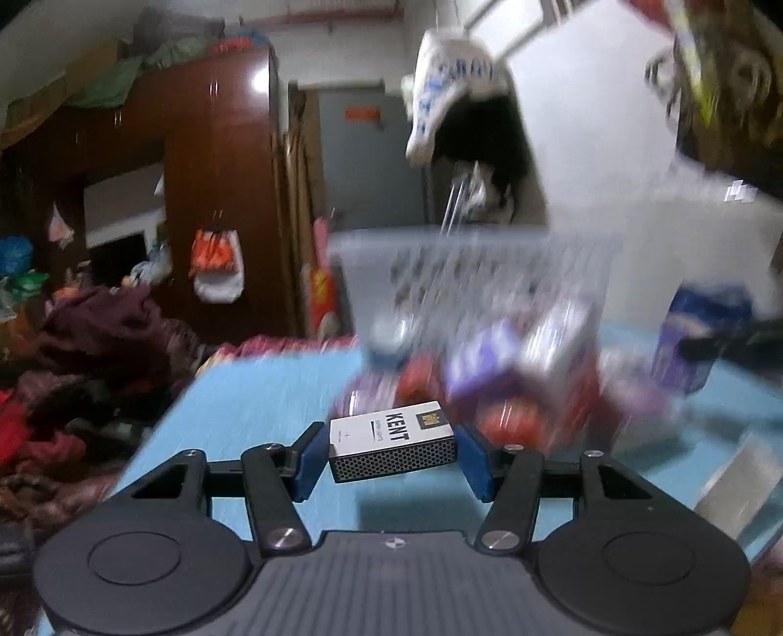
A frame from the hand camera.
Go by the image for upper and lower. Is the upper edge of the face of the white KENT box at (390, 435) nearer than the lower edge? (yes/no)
no
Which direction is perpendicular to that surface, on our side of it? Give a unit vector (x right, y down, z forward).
x=-0.13, y=-0.96, z=-0.27
